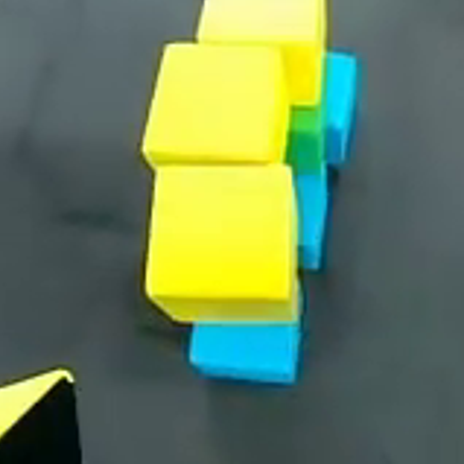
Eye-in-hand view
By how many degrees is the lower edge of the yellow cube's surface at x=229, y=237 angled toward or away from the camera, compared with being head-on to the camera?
20 degrees toward

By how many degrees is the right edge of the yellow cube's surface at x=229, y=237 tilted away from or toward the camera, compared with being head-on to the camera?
7 degrees toward

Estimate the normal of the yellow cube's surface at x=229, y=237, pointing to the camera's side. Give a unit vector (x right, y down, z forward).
(-0.10, -0.35, -0.93)

